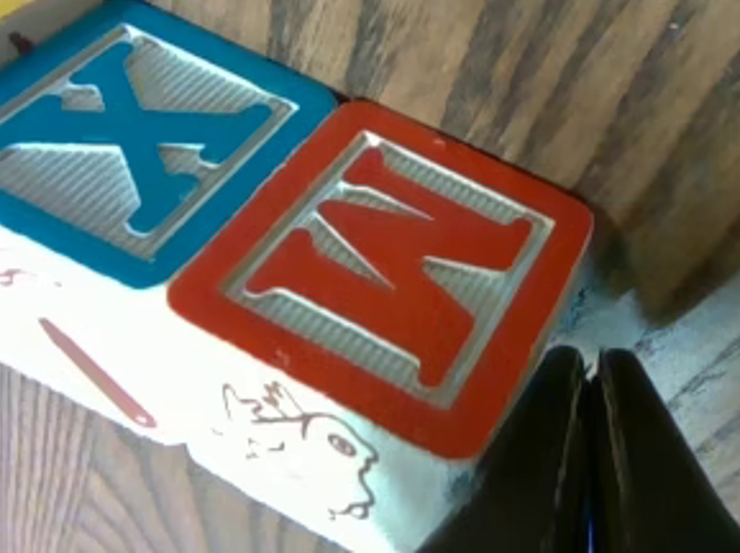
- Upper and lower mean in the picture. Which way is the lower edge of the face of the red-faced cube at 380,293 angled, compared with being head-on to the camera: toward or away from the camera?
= Toward.
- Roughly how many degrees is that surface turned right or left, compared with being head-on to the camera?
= 1 degree right.
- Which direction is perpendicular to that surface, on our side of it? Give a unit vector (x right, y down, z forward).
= x=0.00, y=-0.46, z=-0.89
